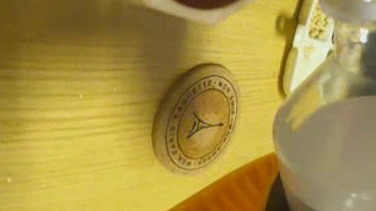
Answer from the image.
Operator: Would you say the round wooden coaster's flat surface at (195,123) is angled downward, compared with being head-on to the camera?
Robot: Yes.
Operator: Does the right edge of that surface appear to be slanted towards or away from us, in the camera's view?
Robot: Away.
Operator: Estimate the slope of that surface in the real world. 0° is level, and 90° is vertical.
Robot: 2°.
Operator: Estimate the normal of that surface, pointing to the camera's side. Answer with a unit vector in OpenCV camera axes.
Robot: [0.71, 0.24, -0.66]
